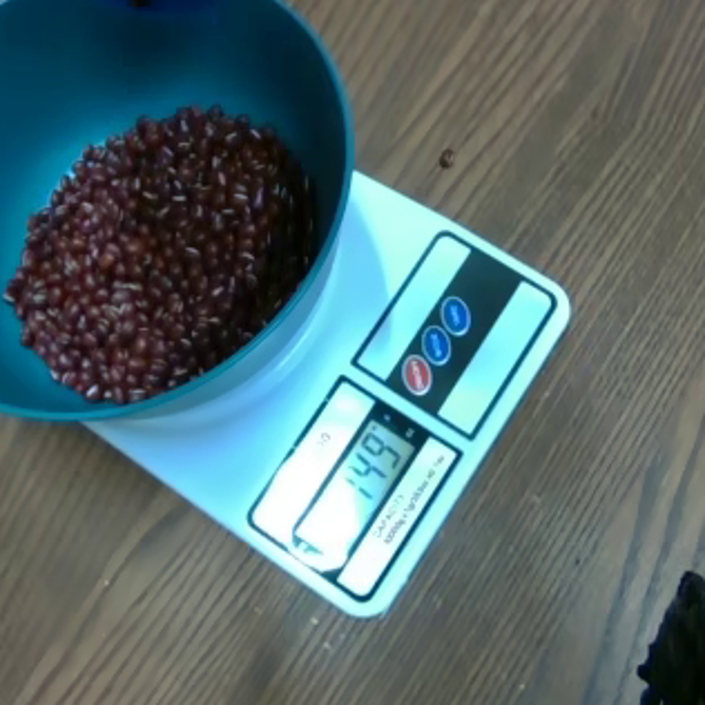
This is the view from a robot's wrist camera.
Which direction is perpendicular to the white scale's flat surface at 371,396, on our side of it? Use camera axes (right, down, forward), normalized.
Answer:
[-0.04, -0.26, -0.97]
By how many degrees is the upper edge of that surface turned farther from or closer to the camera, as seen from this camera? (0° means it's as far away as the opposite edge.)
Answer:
Farther by 12 degrees
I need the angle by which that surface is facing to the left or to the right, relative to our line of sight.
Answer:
Left by 1 degree
